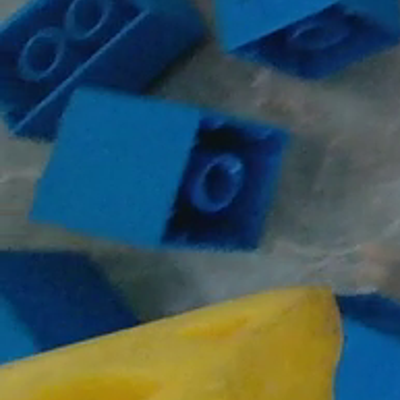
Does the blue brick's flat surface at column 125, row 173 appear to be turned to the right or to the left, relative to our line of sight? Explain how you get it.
Normal (right, down, forward): [-0.66, -0.11, -0.74]
Result: left
